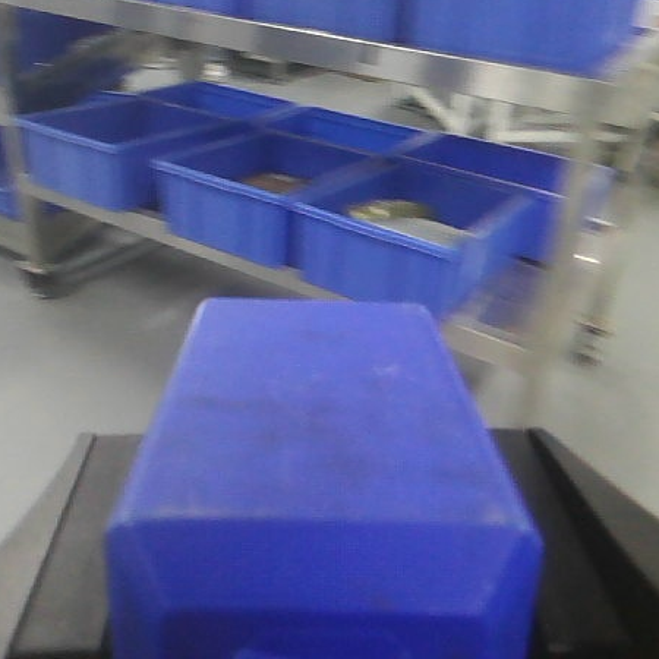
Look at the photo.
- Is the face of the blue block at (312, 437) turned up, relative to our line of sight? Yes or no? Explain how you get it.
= Normal (right, down, forward): x=0.04, y=-0.91, z=-0.42
Result: yes
